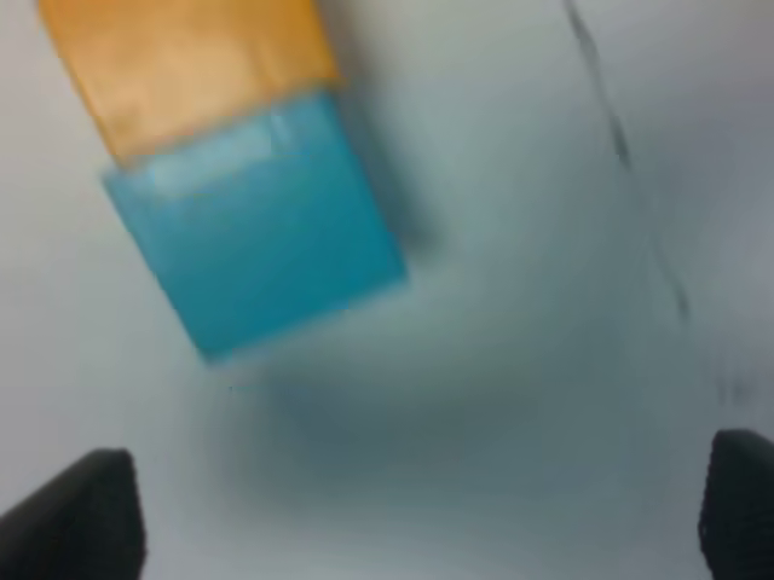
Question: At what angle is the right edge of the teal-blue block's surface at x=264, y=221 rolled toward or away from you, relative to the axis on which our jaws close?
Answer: Away by 4°

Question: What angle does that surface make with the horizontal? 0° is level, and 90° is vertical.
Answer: 1°

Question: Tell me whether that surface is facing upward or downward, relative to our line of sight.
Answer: Down

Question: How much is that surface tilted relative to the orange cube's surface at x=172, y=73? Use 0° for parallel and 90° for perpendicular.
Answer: 0°

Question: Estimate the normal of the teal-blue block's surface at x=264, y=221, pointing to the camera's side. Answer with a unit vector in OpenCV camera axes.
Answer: x=0.07, y=0.24, z=-0.97

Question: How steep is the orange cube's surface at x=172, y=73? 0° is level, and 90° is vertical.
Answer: 1°

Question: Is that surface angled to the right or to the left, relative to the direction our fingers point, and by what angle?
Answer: Right by 3°

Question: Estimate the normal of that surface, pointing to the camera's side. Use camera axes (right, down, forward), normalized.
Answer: x=0.06, y=0.24, z=-0.97

